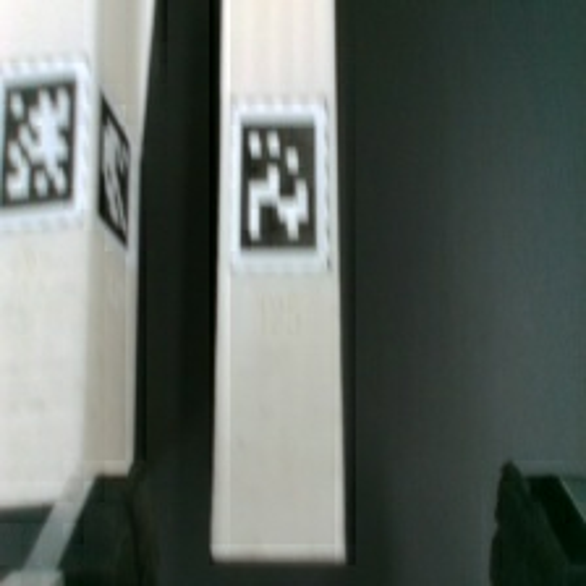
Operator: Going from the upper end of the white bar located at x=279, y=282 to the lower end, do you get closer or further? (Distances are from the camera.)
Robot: closer
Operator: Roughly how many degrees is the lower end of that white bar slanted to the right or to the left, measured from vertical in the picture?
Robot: 0 deg
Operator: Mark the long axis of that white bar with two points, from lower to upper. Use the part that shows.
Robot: x=281, y=563 and x=278, y=0
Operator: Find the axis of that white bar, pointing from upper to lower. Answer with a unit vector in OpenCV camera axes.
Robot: x=0.02, y=0.97, z=-0.24
